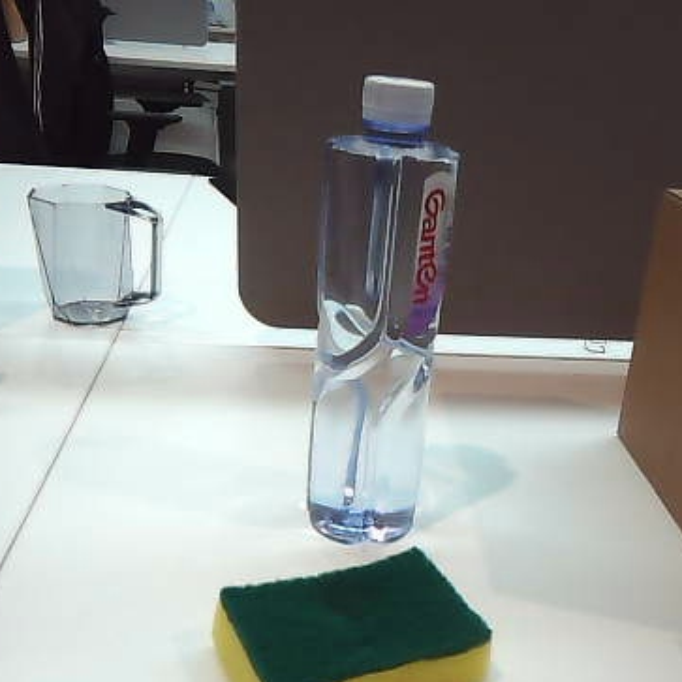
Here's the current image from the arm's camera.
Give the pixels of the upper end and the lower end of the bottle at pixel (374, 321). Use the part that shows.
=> (389, 77) and (361, 543)
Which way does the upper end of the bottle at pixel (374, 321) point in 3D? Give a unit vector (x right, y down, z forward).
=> (0.04, -0.93, -0.37)
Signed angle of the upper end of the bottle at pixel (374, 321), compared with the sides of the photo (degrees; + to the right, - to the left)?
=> 3
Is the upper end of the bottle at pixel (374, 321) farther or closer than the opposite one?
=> Closer.
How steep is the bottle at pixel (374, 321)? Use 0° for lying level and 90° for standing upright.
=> 88 deg.
